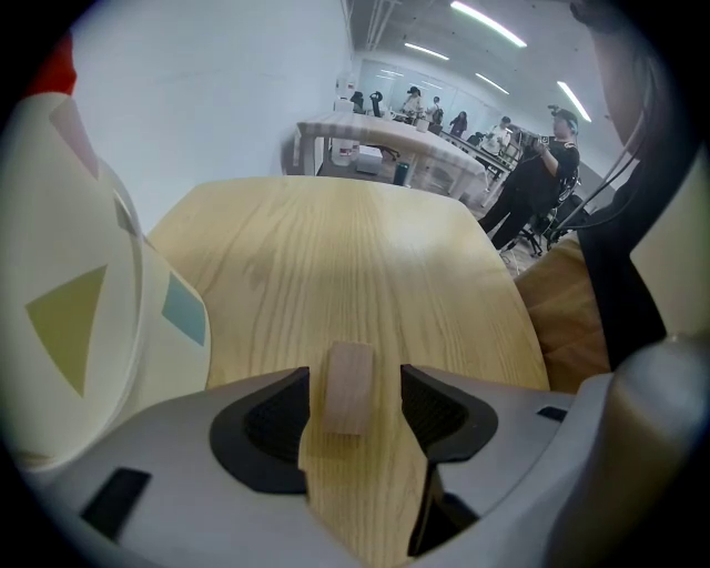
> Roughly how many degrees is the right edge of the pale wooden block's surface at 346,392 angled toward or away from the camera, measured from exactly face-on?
4° away.
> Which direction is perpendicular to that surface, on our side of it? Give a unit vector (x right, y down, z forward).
(0.11, -0.54, -0.83)
